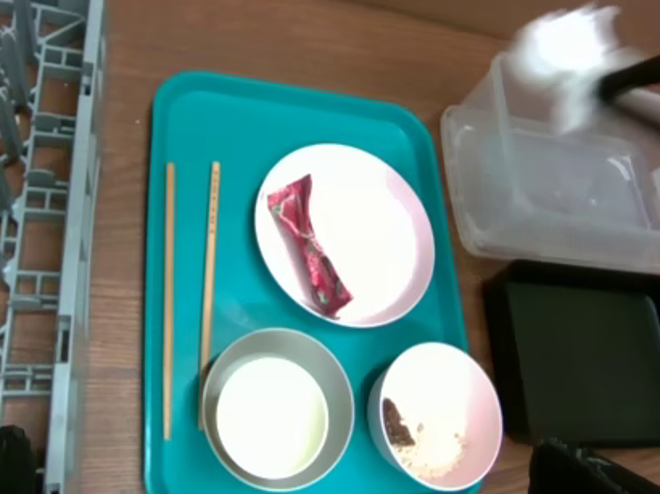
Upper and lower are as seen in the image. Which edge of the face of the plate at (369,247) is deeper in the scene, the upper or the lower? upper
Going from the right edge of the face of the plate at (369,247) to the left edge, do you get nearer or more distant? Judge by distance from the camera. nearer
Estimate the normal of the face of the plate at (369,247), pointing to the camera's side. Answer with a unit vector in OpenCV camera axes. x=0.40, y=-0.35, z=-0.85
